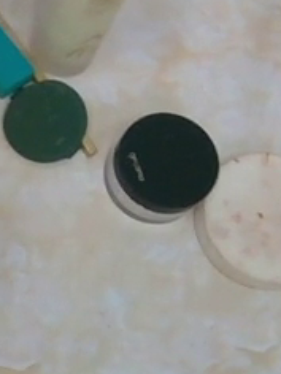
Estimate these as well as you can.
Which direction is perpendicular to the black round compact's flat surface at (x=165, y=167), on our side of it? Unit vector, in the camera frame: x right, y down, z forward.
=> (0.34, -0.35, -0.87)
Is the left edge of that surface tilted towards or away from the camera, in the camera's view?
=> Towards the camera.
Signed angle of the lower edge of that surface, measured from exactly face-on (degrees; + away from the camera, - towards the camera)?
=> -23
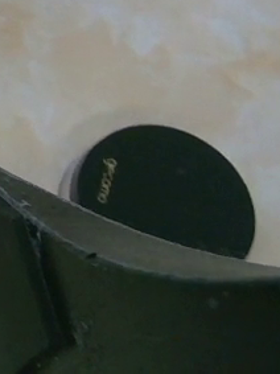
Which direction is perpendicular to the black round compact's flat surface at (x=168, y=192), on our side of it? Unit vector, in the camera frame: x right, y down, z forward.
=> (0.35, -0.17, -0.92)
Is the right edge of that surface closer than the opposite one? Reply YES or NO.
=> NO
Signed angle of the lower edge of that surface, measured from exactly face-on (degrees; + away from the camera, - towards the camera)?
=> -11
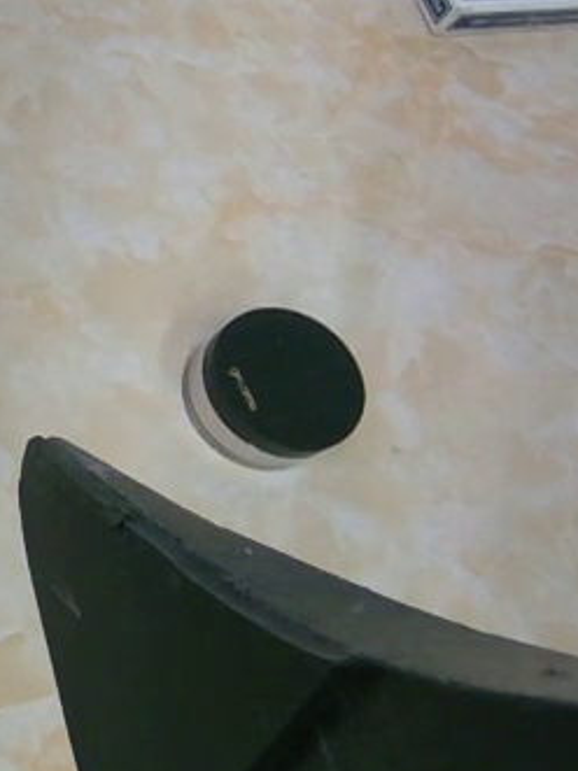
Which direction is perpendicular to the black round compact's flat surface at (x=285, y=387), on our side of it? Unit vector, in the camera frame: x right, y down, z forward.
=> (0.49, -0.32, -0.81)
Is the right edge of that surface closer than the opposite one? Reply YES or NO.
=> NO
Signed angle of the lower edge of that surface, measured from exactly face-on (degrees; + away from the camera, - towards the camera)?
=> -22
